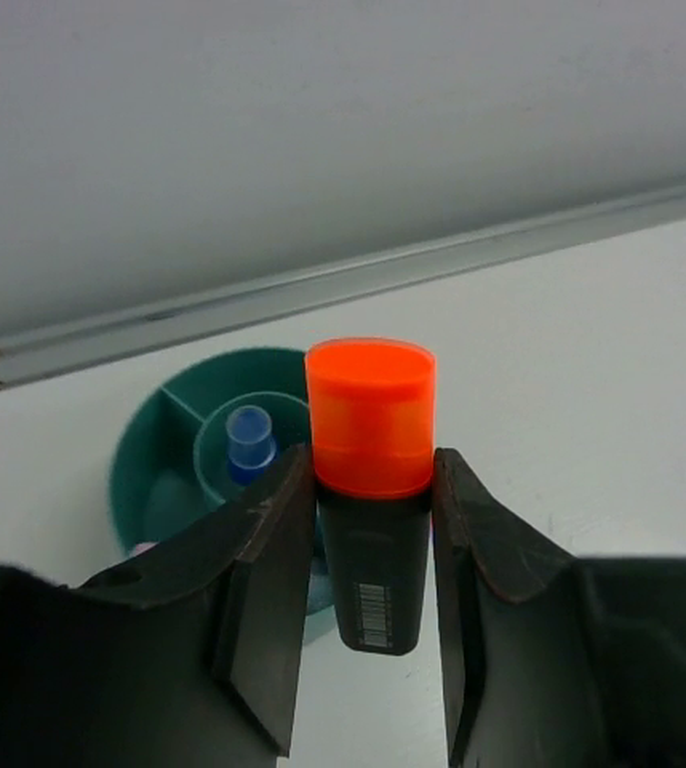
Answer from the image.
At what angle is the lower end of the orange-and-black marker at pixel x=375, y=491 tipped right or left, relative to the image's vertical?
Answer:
3° right
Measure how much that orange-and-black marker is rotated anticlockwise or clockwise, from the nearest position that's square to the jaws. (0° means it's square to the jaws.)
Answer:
1° anticlockwise
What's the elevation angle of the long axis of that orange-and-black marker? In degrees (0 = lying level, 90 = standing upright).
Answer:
60°
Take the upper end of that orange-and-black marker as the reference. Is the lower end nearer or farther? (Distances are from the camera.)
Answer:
farther
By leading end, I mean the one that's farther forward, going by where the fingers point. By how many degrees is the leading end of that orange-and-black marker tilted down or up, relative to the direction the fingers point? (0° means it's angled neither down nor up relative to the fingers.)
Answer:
68° up
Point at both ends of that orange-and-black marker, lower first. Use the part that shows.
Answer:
x=382, y=655 and x=368, y=338
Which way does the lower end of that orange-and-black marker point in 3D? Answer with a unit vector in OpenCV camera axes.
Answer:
(0.06, 0.88, 0.47)
